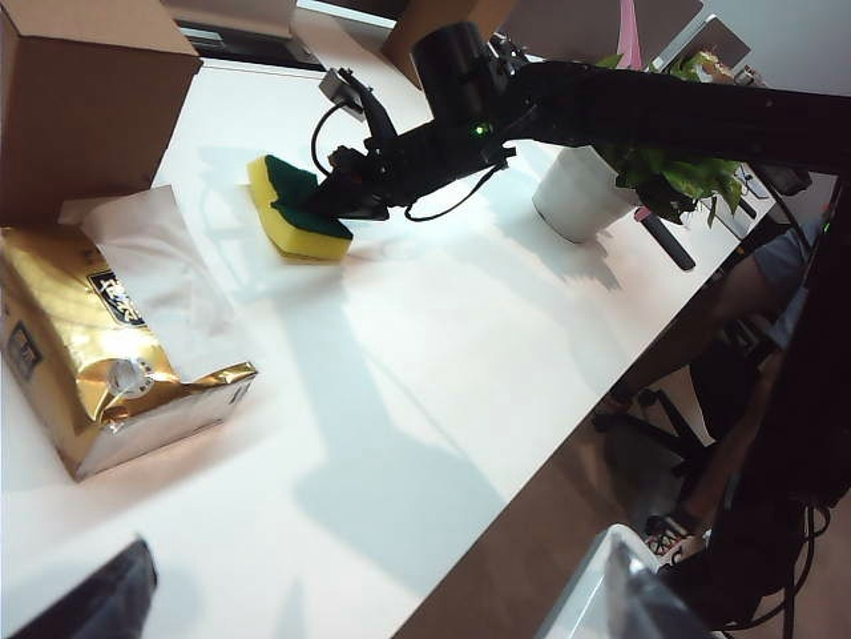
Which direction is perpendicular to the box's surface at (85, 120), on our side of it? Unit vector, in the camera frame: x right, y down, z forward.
[0.59, 0.77, -0.23]
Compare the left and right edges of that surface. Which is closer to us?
The left edge
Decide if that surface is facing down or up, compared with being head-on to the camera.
Down
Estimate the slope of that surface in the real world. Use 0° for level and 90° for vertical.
90 deg
